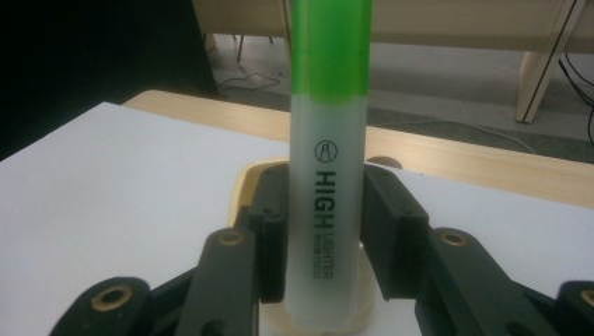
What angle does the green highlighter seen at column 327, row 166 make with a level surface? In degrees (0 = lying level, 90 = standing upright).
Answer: 57°
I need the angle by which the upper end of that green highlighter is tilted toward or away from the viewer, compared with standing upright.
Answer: 32° away from the viewer
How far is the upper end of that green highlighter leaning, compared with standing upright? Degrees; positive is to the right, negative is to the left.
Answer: 8
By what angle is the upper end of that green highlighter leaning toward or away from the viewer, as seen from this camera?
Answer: 14° toward the viewer
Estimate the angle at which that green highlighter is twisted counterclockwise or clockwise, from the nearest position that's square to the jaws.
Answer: 0°
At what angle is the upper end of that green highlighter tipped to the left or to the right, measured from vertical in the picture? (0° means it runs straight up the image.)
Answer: 2° to the right
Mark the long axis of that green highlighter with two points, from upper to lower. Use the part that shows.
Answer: column 332, row 0 and column 321, row 330
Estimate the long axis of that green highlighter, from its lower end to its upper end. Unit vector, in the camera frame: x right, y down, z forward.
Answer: (0.01, -0.98, -0.19)
